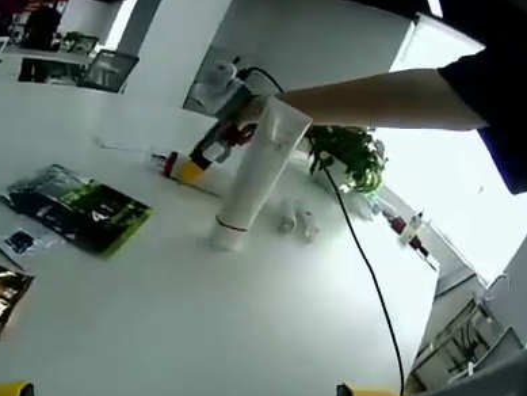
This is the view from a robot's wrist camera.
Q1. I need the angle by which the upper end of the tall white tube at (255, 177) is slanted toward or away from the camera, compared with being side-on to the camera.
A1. 14° toward the camera

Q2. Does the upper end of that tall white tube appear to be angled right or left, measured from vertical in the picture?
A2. right

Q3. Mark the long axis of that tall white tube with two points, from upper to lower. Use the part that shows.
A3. (291, 106) and (218, 248)

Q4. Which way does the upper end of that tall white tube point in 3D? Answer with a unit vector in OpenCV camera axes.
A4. x=0.47, y=-0.84, z=-0.28

